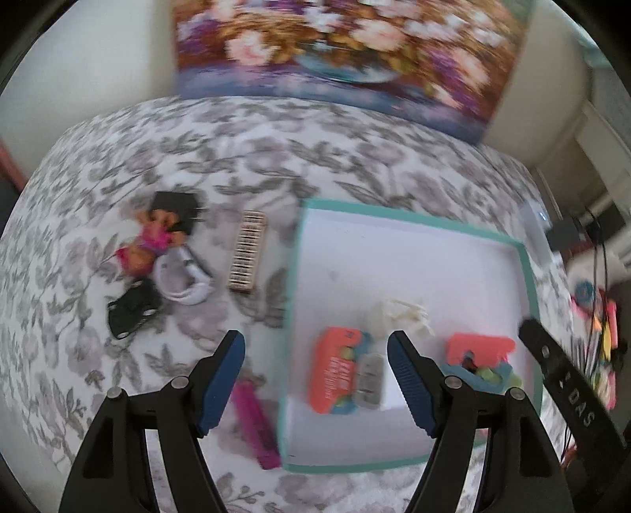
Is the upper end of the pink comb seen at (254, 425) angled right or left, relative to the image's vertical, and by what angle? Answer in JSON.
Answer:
{"direction": "left", "degrees": 23}
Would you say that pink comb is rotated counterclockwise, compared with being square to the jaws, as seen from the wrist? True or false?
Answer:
True
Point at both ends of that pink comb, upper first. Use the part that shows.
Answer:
(237, 380) and (274, 468)
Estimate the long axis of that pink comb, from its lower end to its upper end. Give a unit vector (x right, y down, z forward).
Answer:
(-0.38, -0.82, 0.43)
